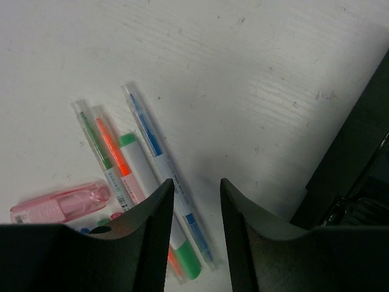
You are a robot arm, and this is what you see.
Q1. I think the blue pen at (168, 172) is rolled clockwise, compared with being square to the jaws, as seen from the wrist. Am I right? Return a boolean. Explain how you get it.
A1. Ends: upper (126, 84); lower (212, 262)
Axis, lower to upper (right, down, forward): [-0.41, -0.90, -0.15]
Fingers: [0.01, -0.76, 0.65]
Result: false

